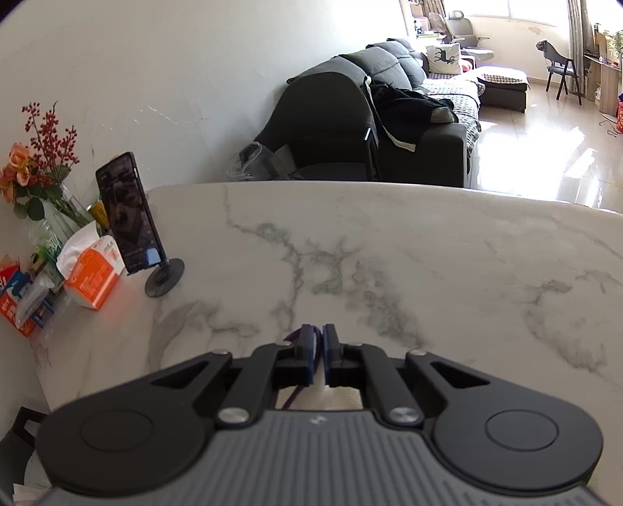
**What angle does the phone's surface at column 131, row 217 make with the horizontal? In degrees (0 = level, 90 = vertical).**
65 degrees

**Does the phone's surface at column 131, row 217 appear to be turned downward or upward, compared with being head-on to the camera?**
downward

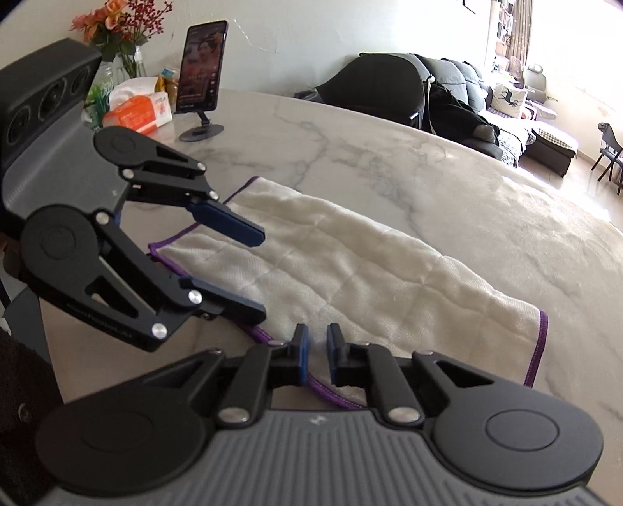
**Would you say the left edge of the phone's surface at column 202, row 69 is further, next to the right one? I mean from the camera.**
yes

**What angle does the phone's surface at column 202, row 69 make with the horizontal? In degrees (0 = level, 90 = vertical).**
66 degrees

